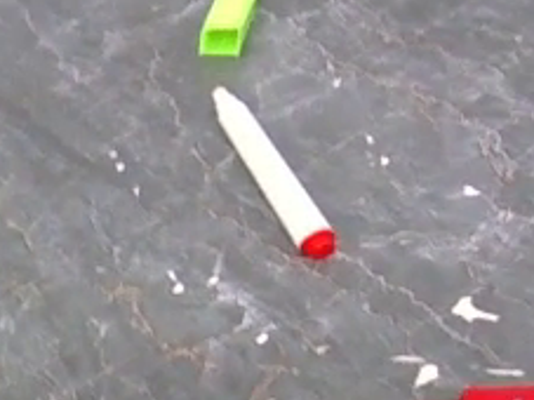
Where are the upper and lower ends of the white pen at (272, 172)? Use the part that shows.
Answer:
(216, 88) and (327, 257)
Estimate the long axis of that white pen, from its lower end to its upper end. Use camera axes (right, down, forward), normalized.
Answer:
(-0.39, -0.62, 0.68)
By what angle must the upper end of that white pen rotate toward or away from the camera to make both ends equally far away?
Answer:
turn it toward the camera by 44 degrees
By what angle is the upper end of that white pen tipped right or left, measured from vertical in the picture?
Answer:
left by 33 degrees
